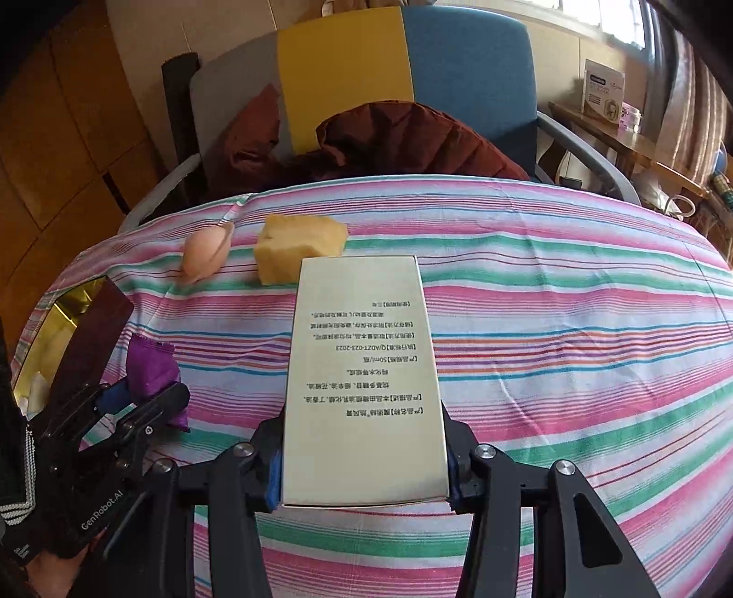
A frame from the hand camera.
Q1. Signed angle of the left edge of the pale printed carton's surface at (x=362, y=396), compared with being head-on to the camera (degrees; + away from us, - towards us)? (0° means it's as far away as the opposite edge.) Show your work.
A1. Normal (right, down, forward): [0.01, -0.58, -0.81]
Result: 0

